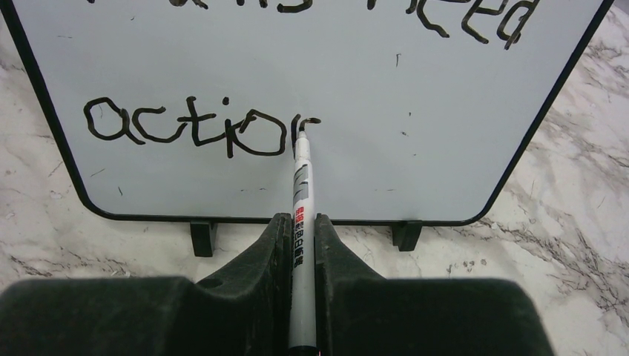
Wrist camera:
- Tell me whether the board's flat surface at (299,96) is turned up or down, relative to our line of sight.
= Down
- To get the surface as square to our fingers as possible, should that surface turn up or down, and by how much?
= Turn it down by 12 deg
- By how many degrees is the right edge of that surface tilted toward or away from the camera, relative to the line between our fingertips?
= Away from the camera by 5 deg
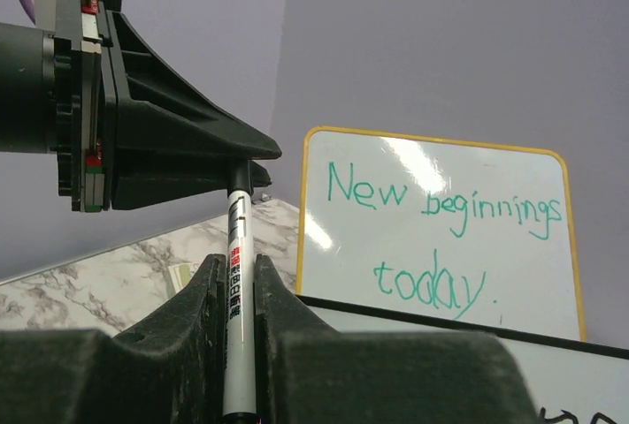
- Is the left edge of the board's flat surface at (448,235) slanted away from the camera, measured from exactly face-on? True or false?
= False
